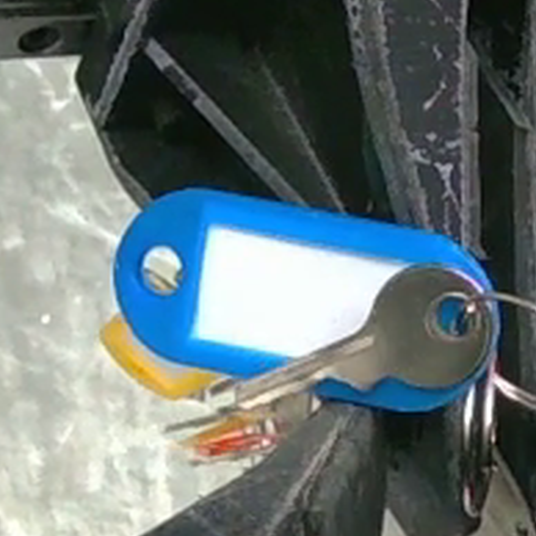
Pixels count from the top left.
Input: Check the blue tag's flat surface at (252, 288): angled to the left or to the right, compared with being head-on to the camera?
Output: left
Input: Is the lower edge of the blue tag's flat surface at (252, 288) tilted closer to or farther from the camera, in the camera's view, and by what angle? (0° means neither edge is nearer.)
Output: 8° farther
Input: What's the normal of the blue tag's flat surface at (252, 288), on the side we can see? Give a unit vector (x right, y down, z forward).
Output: (-0.28, 0.12, -0.95)
